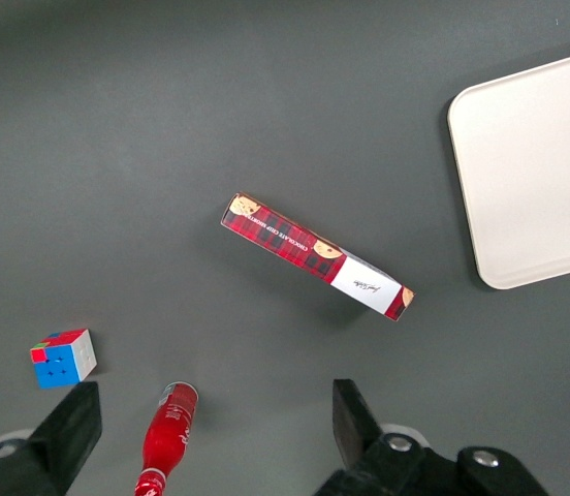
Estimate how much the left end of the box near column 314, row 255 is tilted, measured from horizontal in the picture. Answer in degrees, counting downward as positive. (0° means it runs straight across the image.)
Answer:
-30
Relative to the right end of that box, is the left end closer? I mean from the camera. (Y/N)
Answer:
Y
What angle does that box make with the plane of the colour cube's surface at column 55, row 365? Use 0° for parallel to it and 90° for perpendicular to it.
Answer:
1°
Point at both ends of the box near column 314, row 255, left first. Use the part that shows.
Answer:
column 228, row 205 and column 406, row 308
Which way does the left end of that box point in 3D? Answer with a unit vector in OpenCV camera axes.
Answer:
x=-0.86, y=-0.50, z=-0.12
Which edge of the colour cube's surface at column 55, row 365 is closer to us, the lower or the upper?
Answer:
The upper edge
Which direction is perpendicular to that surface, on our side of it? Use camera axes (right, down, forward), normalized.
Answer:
x=0.08, y=0.13, z=-0.99
